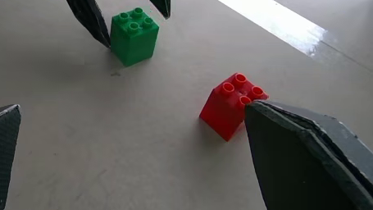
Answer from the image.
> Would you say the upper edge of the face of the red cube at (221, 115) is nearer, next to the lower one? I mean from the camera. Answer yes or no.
yes
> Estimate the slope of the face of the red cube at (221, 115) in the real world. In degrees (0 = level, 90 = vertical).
85°
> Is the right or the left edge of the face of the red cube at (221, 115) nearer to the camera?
right
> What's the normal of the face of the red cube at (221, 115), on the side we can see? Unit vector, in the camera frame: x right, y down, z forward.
x=-0.62, y=0.45, z=-0.65
